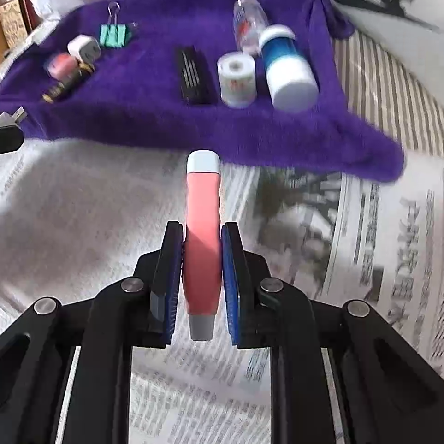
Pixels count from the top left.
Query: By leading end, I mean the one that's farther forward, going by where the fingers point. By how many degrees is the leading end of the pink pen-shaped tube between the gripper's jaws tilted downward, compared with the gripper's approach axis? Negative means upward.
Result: -47
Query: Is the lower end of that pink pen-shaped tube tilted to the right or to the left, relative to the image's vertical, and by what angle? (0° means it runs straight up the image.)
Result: 1° to the left
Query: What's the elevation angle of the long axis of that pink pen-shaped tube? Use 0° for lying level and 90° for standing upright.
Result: 6°
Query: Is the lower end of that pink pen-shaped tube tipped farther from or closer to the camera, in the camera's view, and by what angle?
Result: 12° closer to the camera
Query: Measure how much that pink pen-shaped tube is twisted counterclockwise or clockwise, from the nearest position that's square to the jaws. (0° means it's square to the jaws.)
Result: 1° clockwise
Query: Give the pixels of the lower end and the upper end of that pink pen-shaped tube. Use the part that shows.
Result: <200, 340> and <203, 150>
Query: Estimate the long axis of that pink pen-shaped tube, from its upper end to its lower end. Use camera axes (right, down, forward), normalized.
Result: (0.02, 0.96, -0.27)
